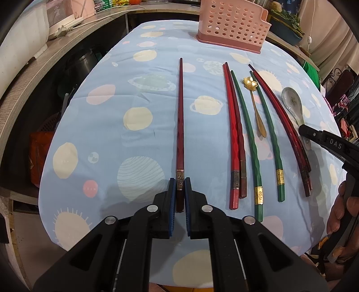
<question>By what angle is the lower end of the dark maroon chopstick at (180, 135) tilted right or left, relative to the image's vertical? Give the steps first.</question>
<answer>Ends: lower (179, 212); upper (181, 58)
Result: 0 deg</answer>
